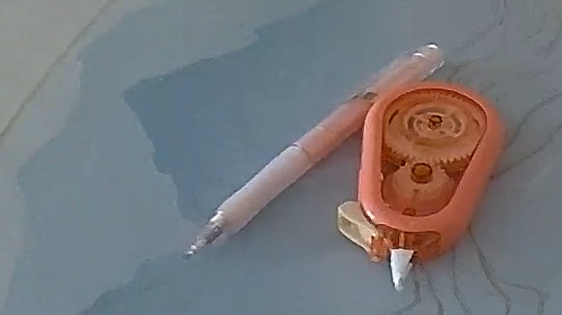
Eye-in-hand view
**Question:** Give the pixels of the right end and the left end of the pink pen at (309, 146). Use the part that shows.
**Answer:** (436, 45) and (193, 259)

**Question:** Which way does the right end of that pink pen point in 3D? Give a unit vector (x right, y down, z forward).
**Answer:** [0.65, -0.58, 0.48]

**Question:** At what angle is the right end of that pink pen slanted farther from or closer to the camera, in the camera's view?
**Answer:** Farther by 33 degrees.

